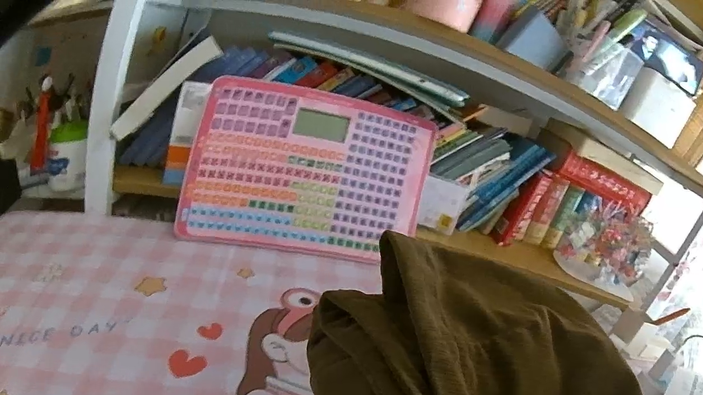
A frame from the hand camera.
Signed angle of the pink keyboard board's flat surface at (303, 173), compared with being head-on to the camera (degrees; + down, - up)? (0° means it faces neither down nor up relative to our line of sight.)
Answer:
-9
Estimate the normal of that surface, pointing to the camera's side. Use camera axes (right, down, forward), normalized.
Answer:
(0.22, -0.10, -0.97)
